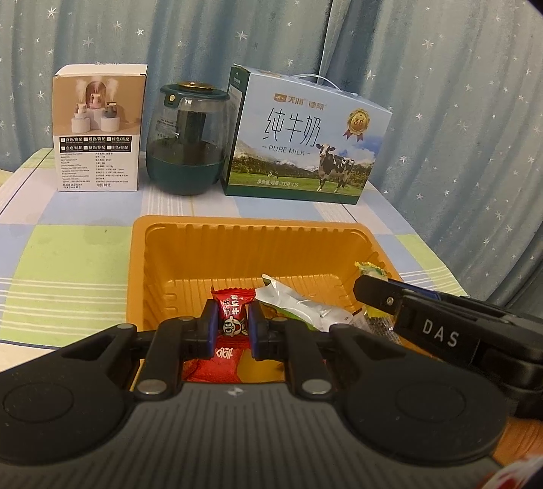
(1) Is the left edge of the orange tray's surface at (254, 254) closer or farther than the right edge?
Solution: Closer
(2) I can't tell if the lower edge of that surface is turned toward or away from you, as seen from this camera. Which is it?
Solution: Away
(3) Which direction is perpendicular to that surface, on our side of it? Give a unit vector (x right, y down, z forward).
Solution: (0.33, 0.52, -0.79)
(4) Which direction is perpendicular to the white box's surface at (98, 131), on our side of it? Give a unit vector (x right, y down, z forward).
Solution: (0.35, 0.63, -0.69)
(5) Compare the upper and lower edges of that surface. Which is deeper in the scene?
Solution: Lower
